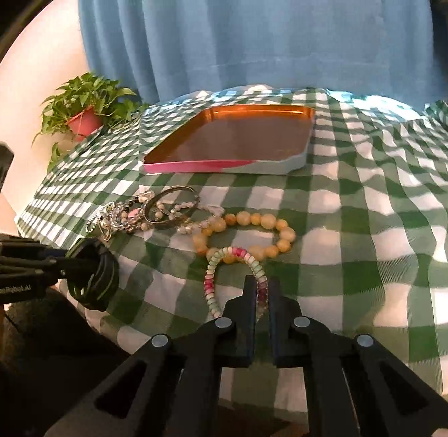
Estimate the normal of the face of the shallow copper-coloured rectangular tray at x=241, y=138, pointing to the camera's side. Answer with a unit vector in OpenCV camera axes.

x=-0.23, y=-0.69, z=-0.69

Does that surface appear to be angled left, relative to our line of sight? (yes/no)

Yes.

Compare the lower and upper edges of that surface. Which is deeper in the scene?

The upper edge.

